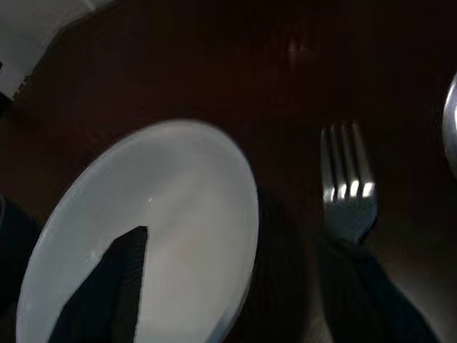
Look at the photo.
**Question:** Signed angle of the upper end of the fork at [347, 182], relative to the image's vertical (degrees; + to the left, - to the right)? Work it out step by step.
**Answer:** Ends: upper [342, 123]; lower [353, 241]
Result: 6

